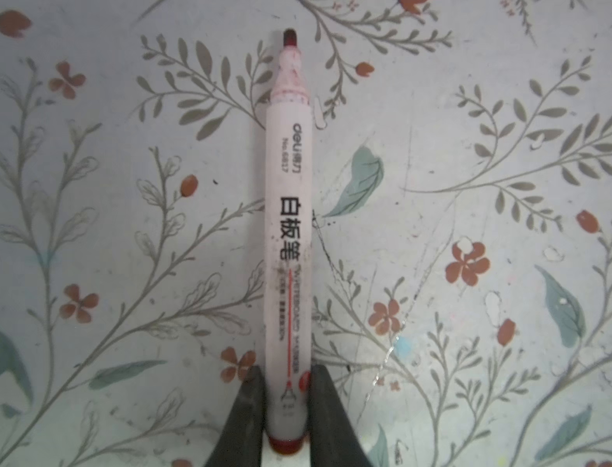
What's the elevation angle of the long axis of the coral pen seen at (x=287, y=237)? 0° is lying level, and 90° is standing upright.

2 deg

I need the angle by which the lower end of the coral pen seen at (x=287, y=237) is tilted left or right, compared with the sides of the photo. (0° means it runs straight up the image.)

0 deg

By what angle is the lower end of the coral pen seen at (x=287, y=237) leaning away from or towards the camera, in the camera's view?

away by 2 deg

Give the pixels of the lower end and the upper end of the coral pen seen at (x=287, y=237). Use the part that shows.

(x=285, y=454) and (x=288, y=29)

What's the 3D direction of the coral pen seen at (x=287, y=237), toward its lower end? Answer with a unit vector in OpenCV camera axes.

[-0.01, 1.00, 0.00]

